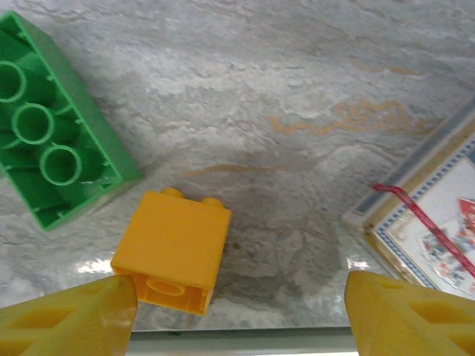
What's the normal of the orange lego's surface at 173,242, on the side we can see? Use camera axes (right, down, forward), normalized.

[0.10, -0.56, -0.82]

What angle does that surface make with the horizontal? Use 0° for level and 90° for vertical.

37 deg

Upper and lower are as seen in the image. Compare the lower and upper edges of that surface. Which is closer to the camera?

lower

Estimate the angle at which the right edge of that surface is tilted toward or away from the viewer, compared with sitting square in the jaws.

away by 7 deg

